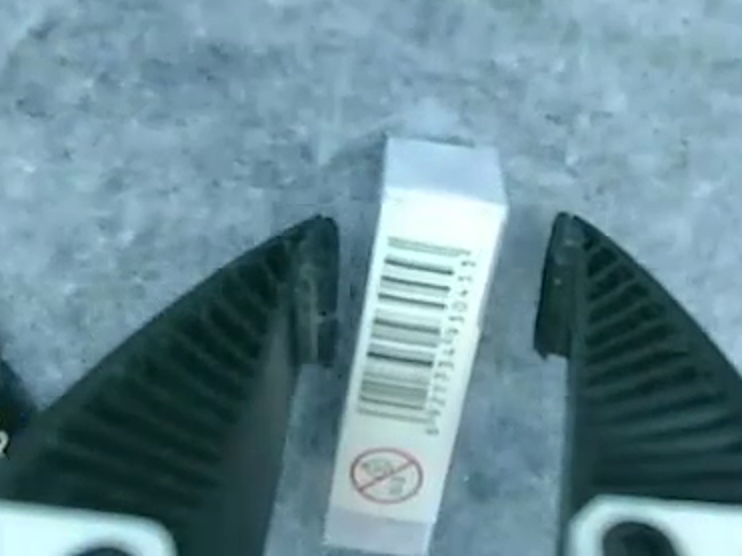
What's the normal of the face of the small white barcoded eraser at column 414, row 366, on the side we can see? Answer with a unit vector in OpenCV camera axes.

[-0.08, 0.56, -0.83]

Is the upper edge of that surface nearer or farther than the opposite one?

nearer

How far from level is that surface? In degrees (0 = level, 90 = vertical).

1°

